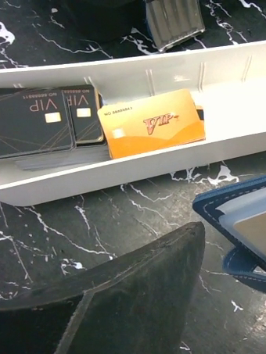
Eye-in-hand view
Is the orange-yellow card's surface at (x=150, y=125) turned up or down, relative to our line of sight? Up.
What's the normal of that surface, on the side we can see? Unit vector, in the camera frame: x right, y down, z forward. x=-0.13, y=-0.26, z=-0.96
